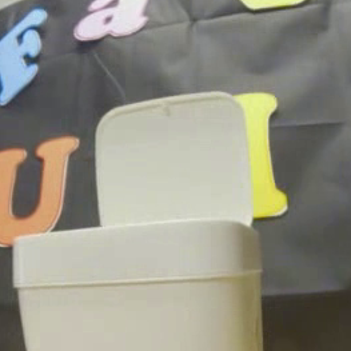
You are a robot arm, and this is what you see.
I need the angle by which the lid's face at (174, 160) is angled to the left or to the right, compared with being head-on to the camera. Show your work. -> Normal (right, down, forward): (-0.29, -0.18, -0.94)
Result: 17 deg to the left
